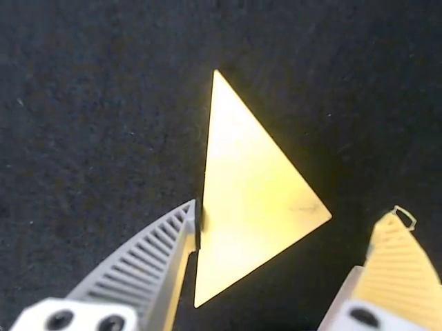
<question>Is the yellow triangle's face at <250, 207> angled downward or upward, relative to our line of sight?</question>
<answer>Down.</answer>
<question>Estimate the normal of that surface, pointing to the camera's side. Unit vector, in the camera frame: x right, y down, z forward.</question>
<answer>[-0.10, 0.32, -0.94]</answer>
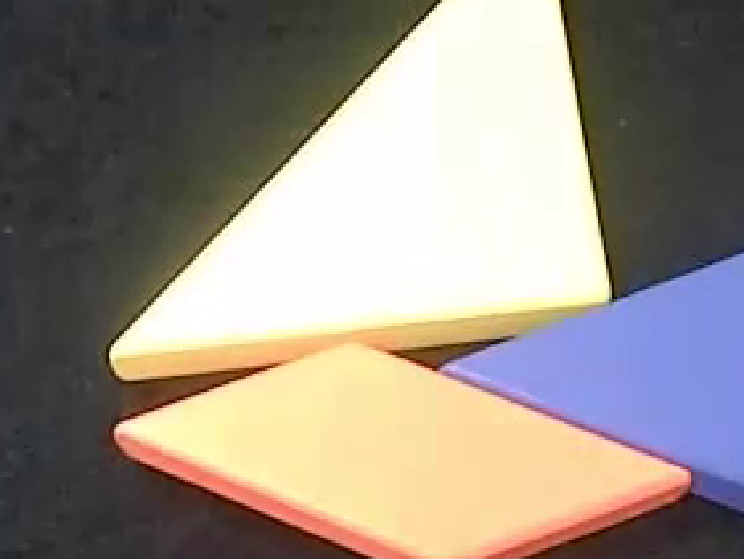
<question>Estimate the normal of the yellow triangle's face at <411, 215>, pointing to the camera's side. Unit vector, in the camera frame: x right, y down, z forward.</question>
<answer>[-0.03, -0.52, -0.85]</answer>
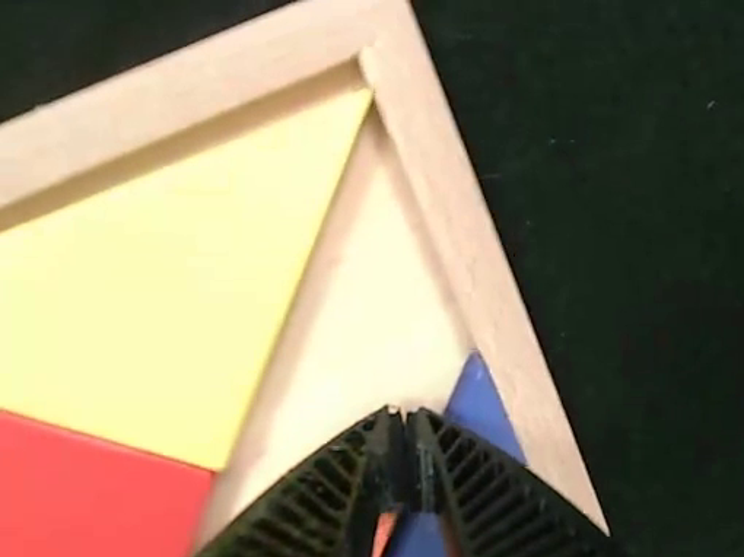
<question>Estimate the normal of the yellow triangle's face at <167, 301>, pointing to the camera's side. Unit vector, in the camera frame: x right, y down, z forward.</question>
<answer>[0.02, 0.17, -0.99]</answer>
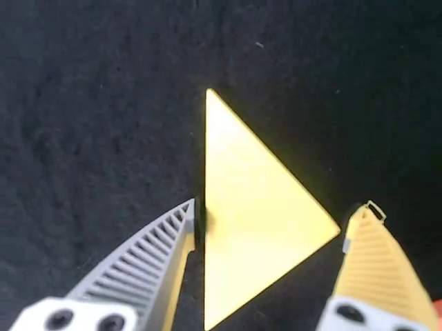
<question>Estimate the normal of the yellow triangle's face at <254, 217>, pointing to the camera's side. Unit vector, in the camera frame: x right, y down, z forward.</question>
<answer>[-0.16, 0.16, -0.97]</answer>
